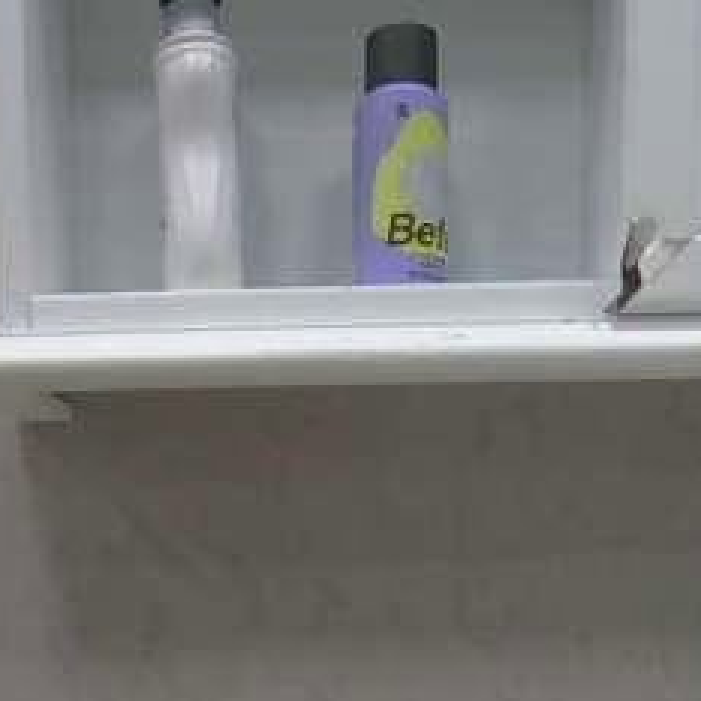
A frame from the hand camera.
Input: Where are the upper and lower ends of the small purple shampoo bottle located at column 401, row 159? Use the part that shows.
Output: column 402, row 25 and column 401, row 283
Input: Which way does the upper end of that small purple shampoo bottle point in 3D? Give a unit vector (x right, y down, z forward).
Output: (-0.01, -0.94, 0.33)
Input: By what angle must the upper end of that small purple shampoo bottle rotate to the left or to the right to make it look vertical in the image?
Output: 0°.
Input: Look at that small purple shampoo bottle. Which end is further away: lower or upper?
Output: Upper.
